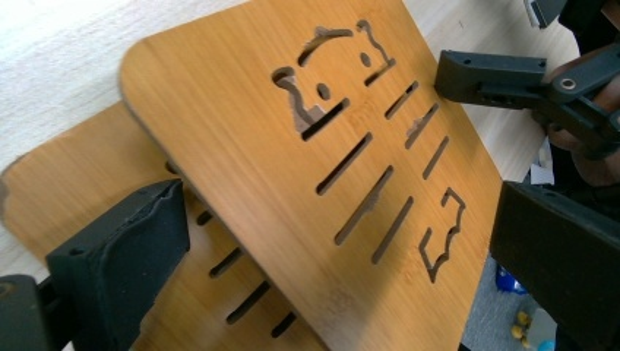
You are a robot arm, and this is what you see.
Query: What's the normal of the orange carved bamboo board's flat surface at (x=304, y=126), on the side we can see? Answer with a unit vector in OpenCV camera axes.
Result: x=0.58, y=-0.21, z=-0.79
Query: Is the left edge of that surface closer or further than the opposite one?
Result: Closer.
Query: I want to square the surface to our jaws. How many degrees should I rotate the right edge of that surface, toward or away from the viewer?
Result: Turn it 35 degrees toward the viewer.
